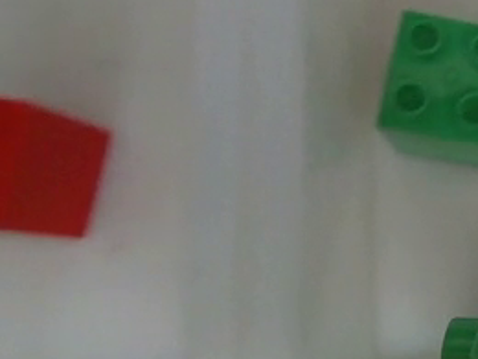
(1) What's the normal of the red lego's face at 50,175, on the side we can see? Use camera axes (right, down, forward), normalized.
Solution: (0.91, 0.16, -0.39)
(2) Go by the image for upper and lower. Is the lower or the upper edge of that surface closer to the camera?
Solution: upper
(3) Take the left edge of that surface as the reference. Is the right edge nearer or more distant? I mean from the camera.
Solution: more distant
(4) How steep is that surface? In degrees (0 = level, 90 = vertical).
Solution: 87 degrees
